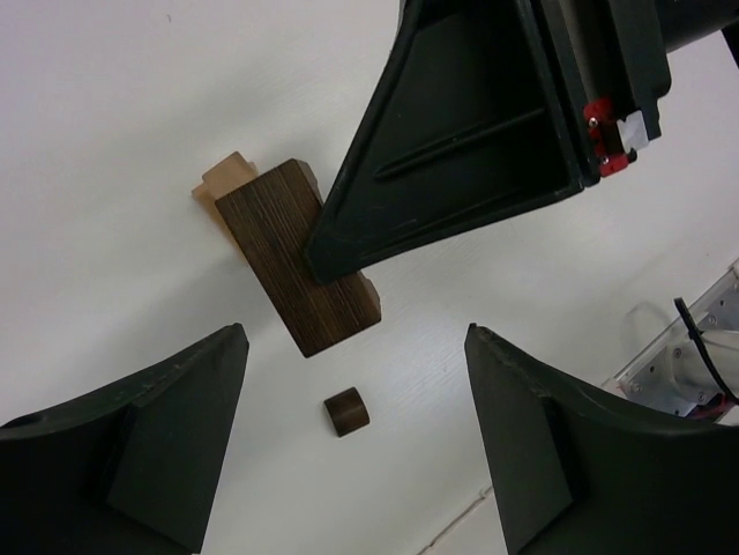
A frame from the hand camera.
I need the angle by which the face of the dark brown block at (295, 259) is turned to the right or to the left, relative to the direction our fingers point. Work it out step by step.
Normal (right, down, forward): x=0.03, y=0.15, z=-0.99
Fingers: x=0.00, y=-0.76, z=0.65
Result: 3 degrees right
